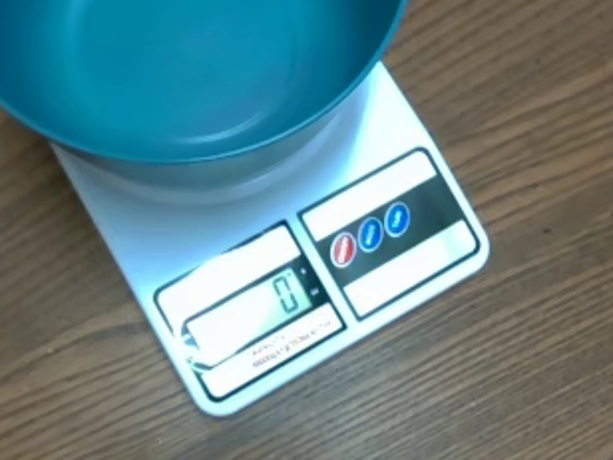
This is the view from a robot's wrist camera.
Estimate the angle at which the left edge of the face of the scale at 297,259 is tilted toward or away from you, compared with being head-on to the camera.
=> toward by 6°
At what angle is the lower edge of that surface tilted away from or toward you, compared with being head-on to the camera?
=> toward by 11°
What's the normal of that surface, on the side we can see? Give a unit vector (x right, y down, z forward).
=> [0.12, -0.23, -0.97]
